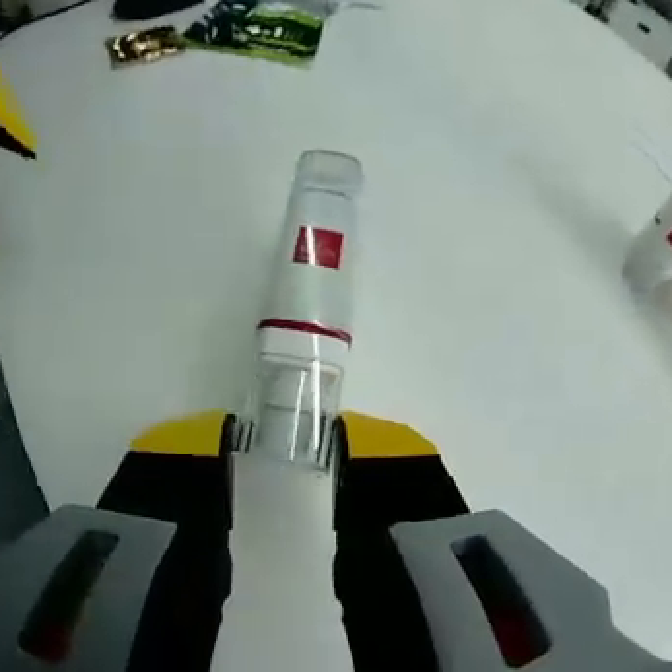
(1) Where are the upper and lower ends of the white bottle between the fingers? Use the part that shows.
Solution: column 327, row 150 and column 285, row 463
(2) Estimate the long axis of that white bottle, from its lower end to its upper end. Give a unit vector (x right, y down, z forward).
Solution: [0.08, -0.91, 0.40]
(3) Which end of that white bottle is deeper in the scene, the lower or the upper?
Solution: Upper.
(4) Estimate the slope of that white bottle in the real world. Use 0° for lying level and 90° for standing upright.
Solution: 0 degrees.
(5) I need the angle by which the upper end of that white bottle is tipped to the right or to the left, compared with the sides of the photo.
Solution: 8 degrees right.
